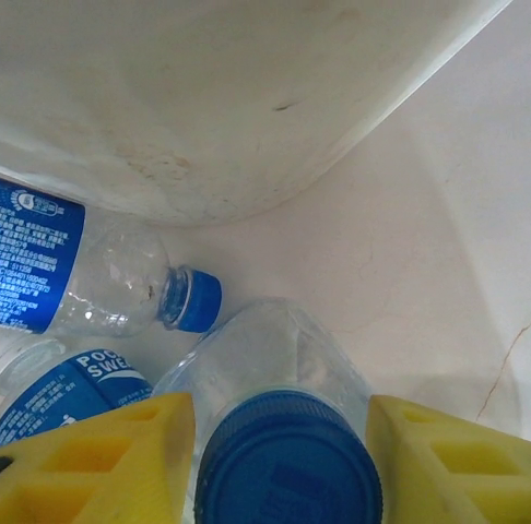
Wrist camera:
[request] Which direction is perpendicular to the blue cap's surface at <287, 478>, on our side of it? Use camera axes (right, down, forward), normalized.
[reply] x=0.07, y=-0.10, z=-0.99
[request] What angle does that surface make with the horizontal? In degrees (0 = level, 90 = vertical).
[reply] 1°.
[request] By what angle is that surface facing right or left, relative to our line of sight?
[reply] 7° right.
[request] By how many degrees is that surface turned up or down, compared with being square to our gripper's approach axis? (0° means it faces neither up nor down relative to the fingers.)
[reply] 32° up.
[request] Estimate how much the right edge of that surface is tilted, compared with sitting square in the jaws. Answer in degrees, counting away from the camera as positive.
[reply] 6
